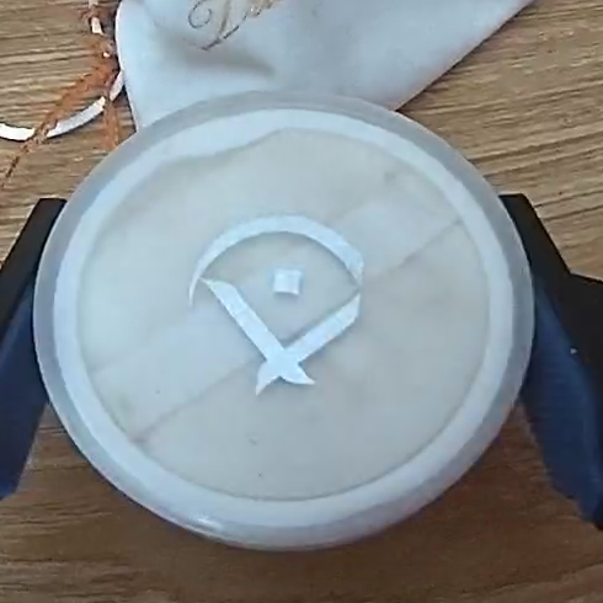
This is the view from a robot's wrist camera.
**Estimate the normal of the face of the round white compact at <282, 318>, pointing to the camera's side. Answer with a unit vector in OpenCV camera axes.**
x=0.05, y=-0.35, z=-0.93

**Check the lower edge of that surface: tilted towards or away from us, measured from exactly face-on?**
Towards us.

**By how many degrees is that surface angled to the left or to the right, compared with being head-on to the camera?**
2° to the right.

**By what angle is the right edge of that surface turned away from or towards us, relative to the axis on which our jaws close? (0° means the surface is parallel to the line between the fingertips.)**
1° away from us.

